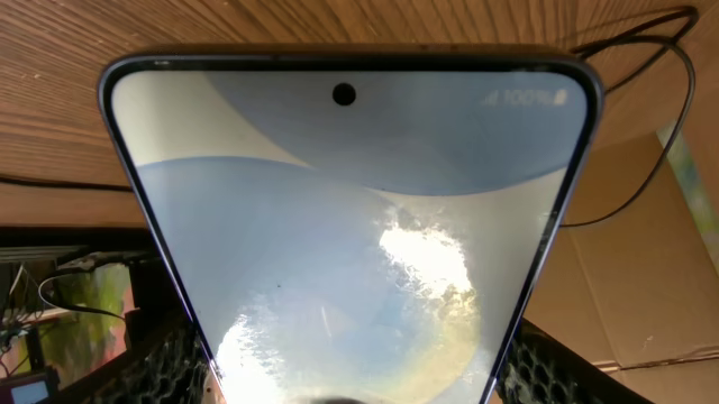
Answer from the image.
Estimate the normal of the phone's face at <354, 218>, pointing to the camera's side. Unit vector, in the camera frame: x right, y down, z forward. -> [-0.02, 0.53, -0.85]
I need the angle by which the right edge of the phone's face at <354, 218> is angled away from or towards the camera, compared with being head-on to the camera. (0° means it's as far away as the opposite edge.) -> towards by 2°
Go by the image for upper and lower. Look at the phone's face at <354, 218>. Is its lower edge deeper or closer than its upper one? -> deeper
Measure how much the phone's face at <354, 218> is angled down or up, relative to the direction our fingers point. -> down by 6°
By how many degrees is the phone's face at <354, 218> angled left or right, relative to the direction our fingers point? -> left by 1°
